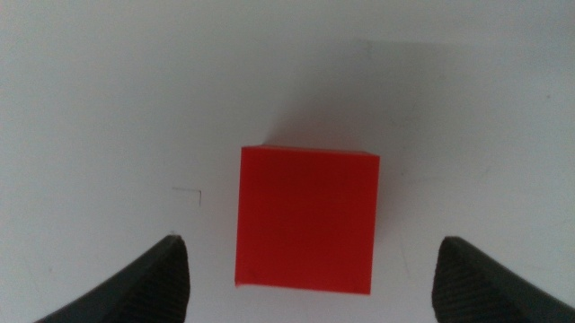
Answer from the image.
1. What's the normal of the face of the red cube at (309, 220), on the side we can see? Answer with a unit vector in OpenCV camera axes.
x=-0.06, y=0.09, z=-0.99
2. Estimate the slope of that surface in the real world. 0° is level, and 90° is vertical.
1 deg.
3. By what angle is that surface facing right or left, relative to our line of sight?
0 deg.
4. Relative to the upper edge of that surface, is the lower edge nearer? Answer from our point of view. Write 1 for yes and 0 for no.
0
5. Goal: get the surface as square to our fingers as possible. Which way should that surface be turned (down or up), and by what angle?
Turn it 15 deg down.
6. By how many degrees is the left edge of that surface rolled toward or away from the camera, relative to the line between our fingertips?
3 deg away from the camera.
